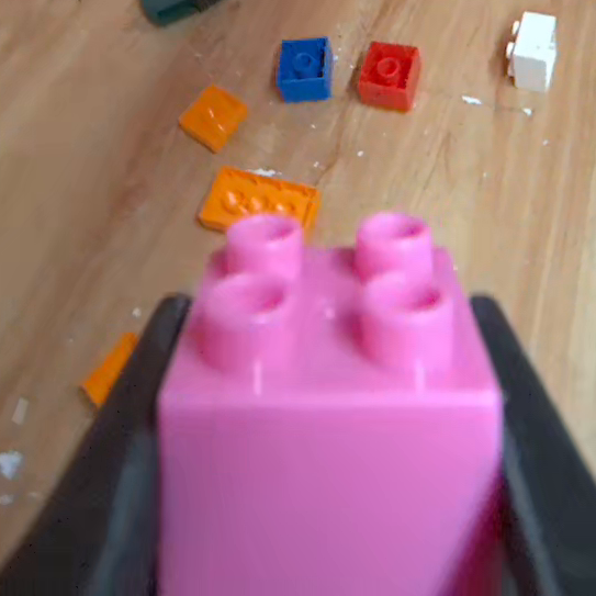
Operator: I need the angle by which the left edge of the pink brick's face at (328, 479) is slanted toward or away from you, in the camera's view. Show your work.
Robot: Normal (right, down, forward): x=-0.06, y=0.55, z=-0.83
Result: 2 degrees away from me
